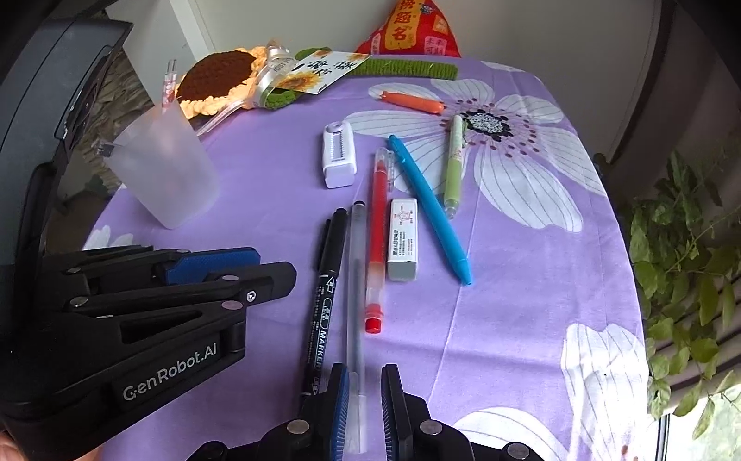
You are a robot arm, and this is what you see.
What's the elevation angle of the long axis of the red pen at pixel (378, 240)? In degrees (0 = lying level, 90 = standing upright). 2°
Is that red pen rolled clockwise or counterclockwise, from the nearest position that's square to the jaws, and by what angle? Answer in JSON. {"direction": "CW", "degrees": 5}
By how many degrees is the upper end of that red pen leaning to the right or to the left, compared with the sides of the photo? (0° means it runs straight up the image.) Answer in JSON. {"direction": "right", "degrees": 4}
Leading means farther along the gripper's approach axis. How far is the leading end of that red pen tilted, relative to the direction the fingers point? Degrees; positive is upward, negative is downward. 53
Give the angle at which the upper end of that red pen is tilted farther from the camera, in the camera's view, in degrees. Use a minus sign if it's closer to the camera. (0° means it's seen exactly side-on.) 38
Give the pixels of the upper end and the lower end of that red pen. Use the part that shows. (383, 147) and (372, 333)
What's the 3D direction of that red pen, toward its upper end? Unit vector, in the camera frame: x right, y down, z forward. (0.07, -0.81, 0.59)
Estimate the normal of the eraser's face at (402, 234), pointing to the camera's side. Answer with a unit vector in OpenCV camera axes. (-0.10, -0.63, -0.77)
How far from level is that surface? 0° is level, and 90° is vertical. 1°
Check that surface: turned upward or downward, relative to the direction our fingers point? up
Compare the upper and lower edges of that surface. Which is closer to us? the lower edge
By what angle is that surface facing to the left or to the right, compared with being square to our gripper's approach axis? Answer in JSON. {"direction": "left", "degrees": 9}
